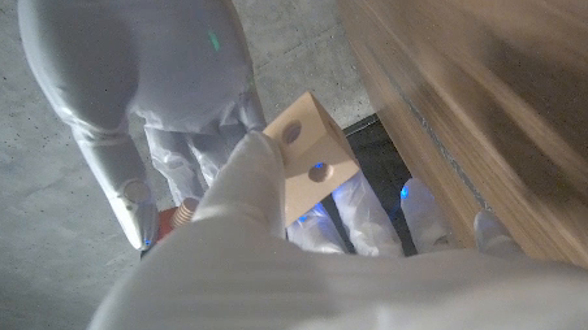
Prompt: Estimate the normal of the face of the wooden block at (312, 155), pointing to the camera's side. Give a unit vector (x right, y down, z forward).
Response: (0.05, 0.47, -0.88)

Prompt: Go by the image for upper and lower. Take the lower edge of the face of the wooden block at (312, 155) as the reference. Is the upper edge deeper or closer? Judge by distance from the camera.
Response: Closer

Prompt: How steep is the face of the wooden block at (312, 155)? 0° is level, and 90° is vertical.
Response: 90 deg

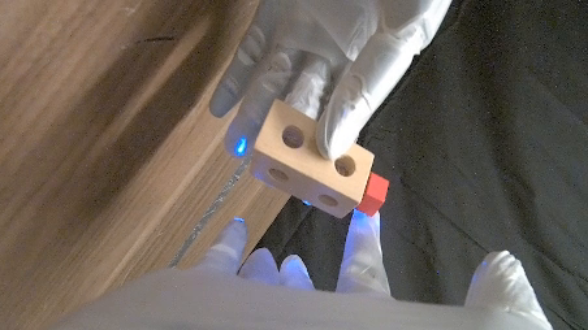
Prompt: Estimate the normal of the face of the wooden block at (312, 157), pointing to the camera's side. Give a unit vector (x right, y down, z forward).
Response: (0.09, -0.35, -0.93)

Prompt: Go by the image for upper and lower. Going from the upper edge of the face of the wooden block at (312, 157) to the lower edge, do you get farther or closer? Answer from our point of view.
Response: Closer

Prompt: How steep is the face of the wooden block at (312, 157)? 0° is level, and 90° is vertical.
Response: 80 deg

